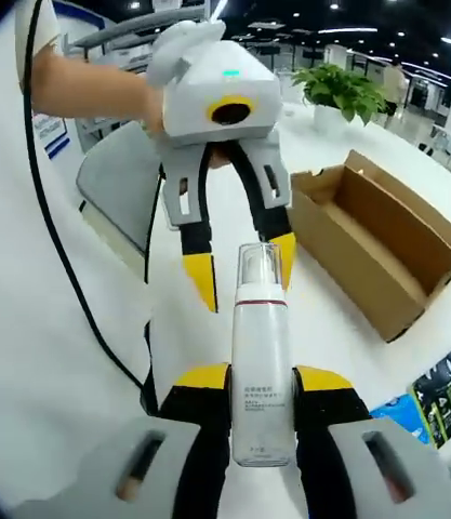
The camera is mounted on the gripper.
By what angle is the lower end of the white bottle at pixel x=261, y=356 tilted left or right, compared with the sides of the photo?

Right by 1°

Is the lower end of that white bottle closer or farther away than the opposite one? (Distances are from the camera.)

Closer

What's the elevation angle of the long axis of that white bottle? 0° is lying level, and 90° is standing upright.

5°

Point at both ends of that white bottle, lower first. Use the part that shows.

x=262, y=467 and x=260, y=243

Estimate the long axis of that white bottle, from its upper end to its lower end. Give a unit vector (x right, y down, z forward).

(-0.08, 0.81, -0.59)

